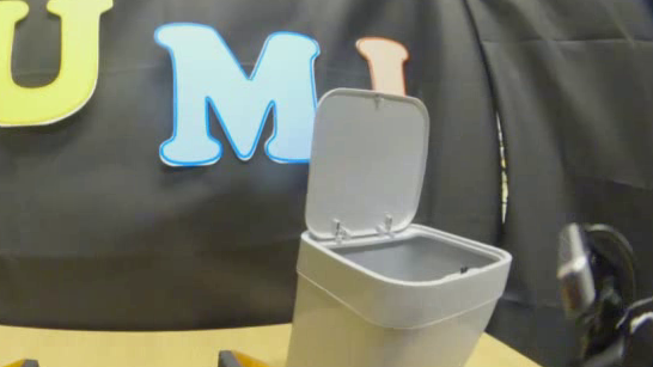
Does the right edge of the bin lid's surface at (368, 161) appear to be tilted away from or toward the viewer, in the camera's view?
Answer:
Away from the viewer
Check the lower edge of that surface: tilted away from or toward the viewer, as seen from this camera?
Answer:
Away from the viewer
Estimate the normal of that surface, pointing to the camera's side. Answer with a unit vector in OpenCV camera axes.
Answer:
[0.51, 0.20, -0.84]
